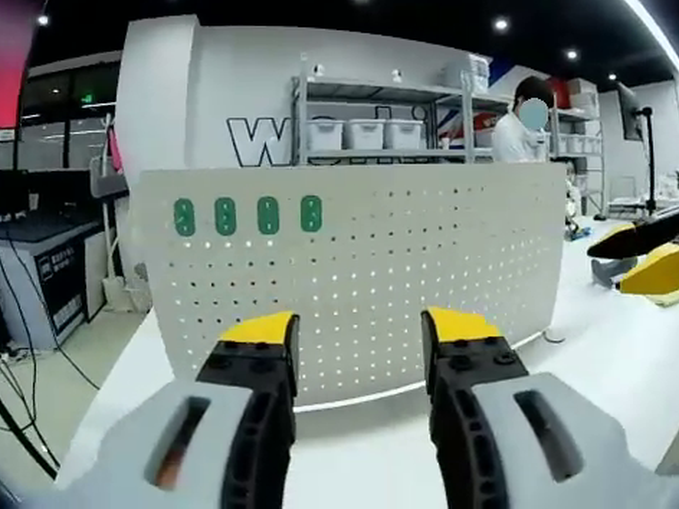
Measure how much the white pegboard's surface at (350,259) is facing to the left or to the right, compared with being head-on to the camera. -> To the right by 17°.
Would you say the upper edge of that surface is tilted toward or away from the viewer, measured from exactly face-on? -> Toward the viewer.
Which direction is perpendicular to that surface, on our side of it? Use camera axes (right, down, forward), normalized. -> [0.24, 0.27, -0.93]
